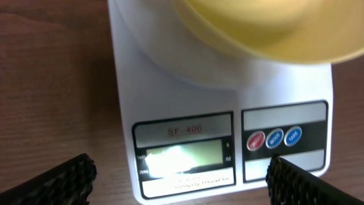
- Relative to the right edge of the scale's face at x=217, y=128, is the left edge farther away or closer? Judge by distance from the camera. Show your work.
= Normal (right, down, forward): x=0.13, y=0.15, z=-0.98
Result: Closer.
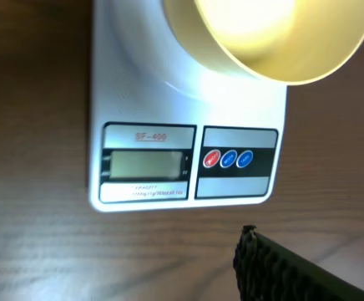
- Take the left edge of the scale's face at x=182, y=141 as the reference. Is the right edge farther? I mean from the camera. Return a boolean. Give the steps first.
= Normal (right, down, forward): x=0.48, y=0.20, z=-0.85
Result: True
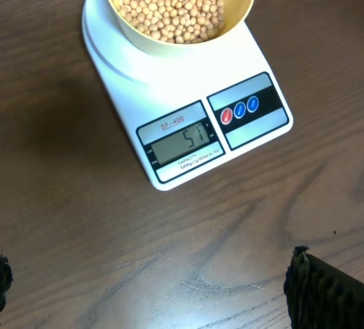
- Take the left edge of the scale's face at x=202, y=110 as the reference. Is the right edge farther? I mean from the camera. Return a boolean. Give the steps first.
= Normal (right, down, forward): x=0.23, y=-0.07, z=-0.97
Result: True
